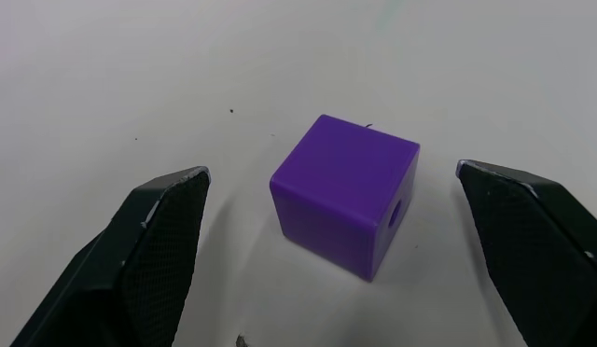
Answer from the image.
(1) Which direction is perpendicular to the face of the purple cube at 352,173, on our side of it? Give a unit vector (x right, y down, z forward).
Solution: (-0.10, -0.64, -0.76)
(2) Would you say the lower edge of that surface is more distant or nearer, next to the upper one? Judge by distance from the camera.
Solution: Nearer
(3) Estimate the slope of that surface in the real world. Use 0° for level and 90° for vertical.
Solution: 1 deg
